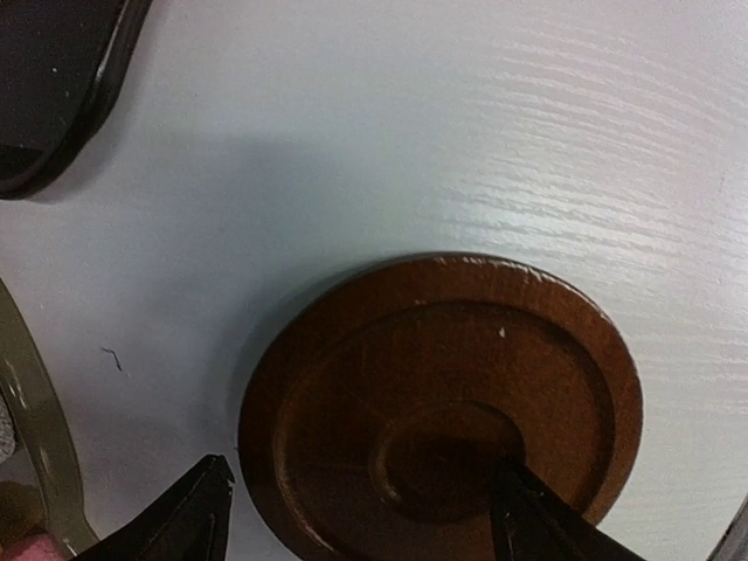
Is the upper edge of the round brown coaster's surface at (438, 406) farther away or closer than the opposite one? Closer.
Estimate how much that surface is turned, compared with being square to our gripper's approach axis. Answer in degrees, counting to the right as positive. -5
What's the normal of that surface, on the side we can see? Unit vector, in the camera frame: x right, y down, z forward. (-0.05, 0.16, -0.99)
